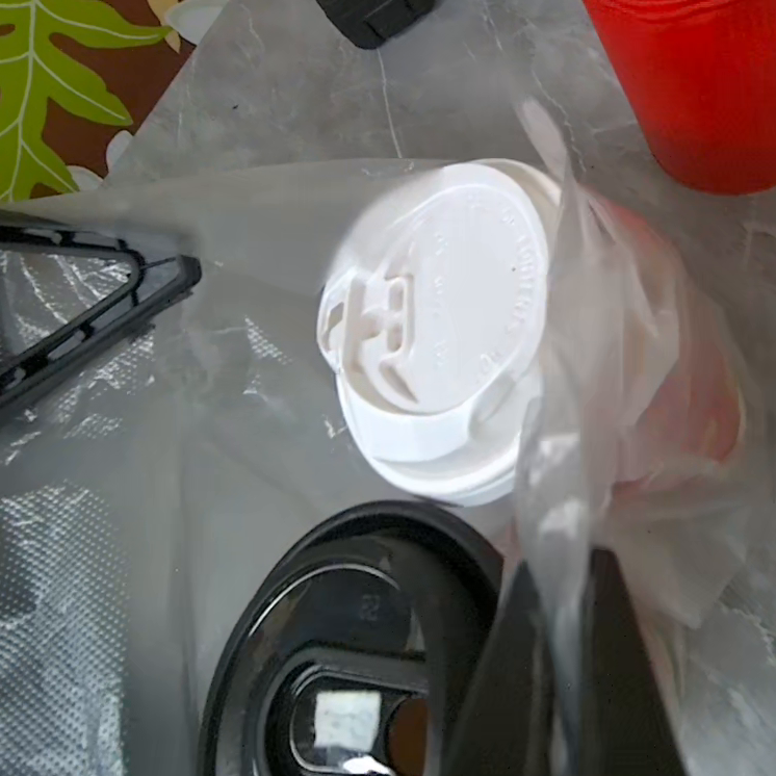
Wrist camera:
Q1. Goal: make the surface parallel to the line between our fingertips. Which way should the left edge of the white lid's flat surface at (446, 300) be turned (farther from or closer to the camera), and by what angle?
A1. turn it closer to the camera by 24°

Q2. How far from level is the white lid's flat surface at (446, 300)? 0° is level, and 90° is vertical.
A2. 6°

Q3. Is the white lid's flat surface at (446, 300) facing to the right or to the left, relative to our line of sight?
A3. left

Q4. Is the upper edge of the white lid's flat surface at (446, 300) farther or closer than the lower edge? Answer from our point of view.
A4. farther

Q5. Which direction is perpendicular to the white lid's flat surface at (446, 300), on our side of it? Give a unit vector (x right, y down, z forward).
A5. (-0.59, -0.18, -0.79)

